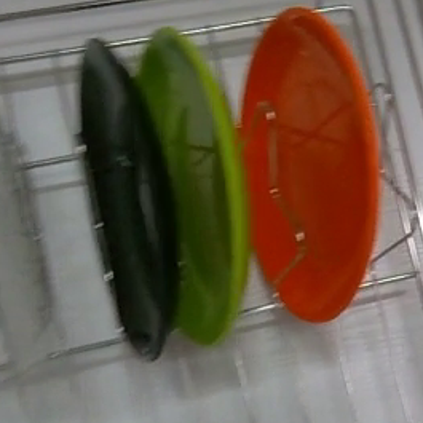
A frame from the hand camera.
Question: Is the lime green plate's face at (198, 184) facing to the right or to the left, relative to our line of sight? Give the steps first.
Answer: Normal (right, down, forward): [-0.93, 0.07, -0.35]
Result: To the left

